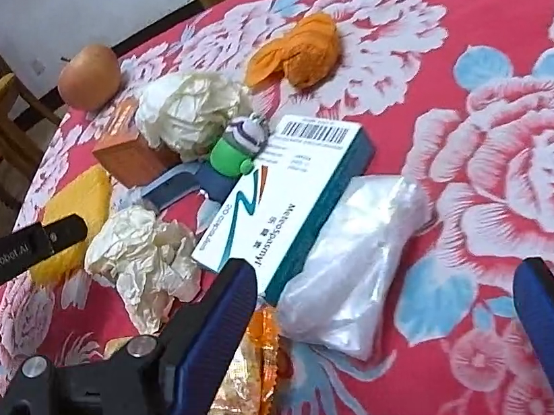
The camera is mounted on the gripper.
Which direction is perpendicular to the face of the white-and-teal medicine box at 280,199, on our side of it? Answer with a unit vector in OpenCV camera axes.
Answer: (-0.48, -0.53, -0.70)
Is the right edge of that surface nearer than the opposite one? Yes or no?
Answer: yes
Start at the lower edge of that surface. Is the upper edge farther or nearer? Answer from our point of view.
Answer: farther
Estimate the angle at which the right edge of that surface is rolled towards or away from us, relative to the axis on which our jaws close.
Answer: 17° towards us
